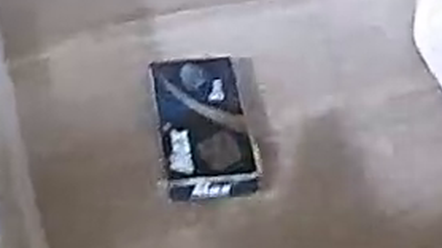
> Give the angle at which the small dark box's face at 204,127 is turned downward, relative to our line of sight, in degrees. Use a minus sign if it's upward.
-39
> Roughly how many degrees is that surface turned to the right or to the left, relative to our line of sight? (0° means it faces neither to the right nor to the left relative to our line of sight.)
6° right
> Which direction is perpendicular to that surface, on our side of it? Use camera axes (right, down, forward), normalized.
[0.09, -0.63, -0.77]
